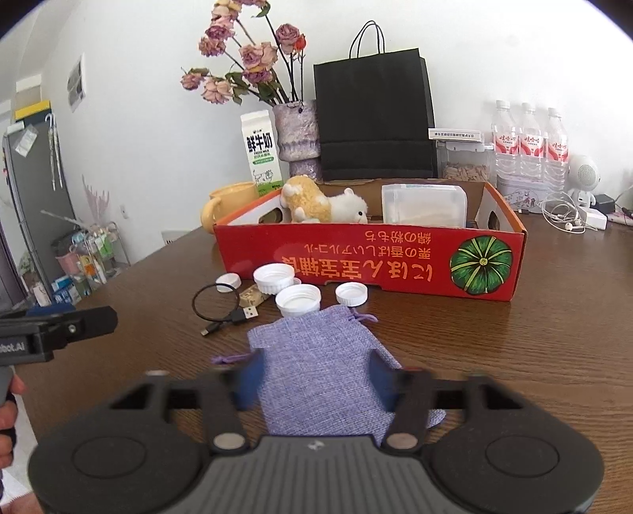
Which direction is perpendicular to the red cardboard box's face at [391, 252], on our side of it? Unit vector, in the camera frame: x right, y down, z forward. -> x=-0.36, y=0.47, z=-0.81
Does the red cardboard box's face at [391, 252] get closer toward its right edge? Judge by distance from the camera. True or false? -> True.
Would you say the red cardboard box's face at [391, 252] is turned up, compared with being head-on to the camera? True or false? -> False.
